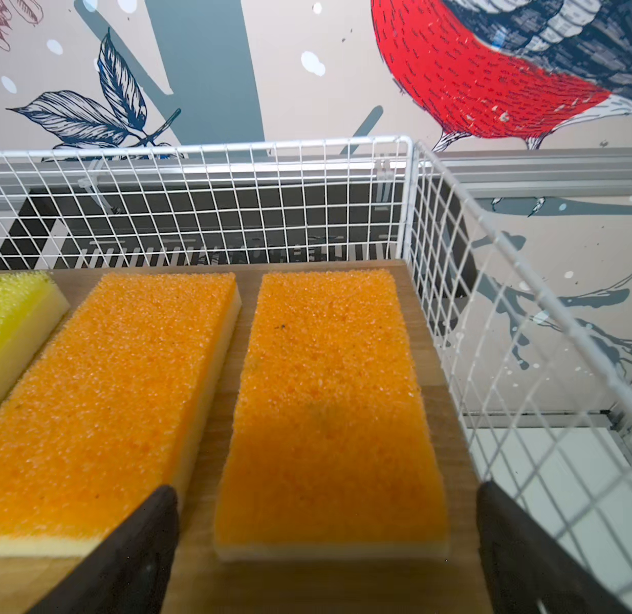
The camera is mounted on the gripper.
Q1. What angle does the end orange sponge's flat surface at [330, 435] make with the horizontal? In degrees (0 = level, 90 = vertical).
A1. 1°.

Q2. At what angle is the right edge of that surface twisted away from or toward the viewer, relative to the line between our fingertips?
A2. Toward by 1°.

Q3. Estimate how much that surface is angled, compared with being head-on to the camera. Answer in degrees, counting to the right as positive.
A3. 0

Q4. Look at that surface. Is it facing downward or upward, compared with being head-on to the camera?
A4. Up.

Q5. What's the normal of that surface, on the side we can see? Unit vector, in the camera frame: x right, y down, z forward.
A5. (-0.03, -0.75, -0.66)

